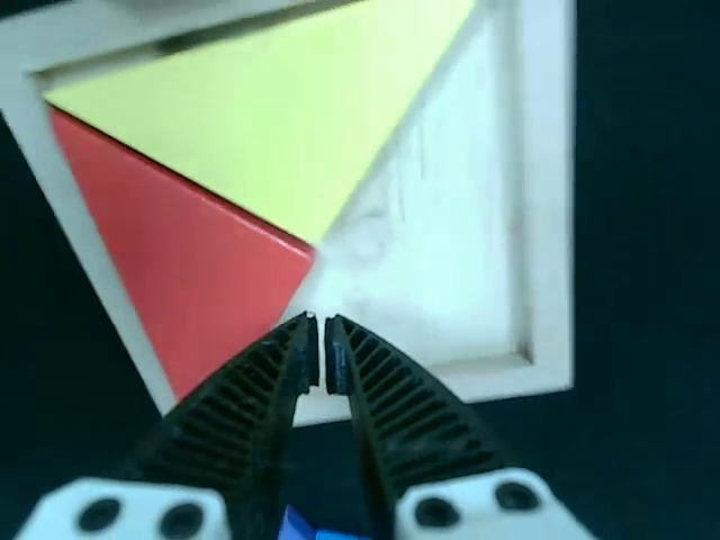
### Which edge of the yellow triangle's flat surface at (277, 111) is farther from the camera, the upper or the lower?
the lower edge

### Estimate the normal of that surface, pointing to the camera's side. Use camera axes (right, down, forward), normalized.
[0.02, 0.45, -0.89]

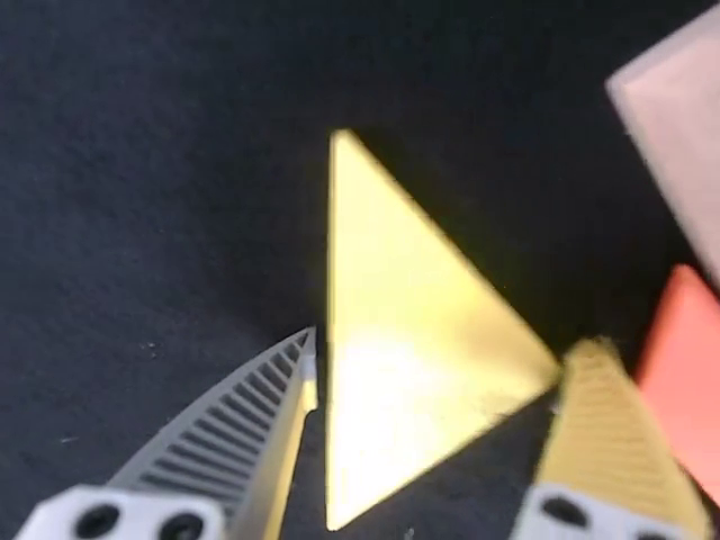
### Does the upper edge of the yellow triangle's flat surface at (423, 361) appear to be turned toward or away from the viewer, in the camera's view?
toward the viewer

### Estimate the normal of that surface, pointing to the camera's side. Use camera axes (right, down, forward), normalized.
[-0.04, 0.30, -0.95]

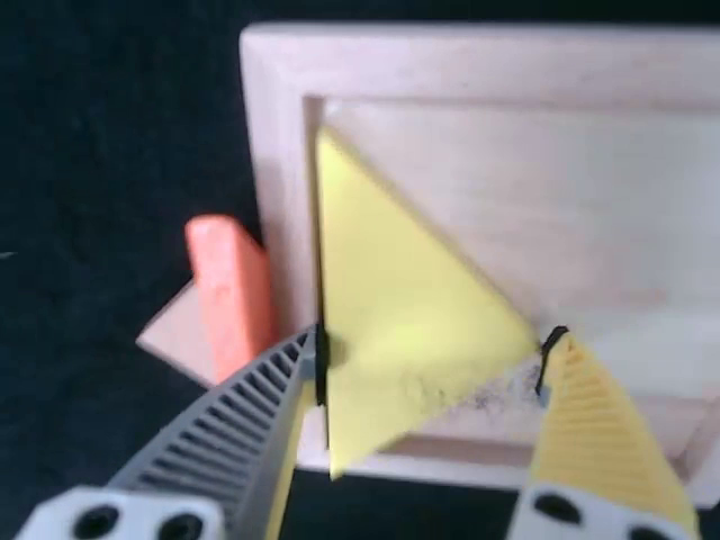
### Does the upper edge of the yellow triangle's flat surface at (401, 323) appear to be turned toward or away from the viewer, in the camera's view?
toward the viewer

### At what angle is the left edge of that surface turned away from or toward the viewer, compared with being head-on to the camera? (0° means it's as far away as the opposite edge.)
0°

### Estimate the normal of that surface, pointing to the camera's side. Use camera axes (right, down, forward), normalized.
[-0.06, 0.55, -0.83]

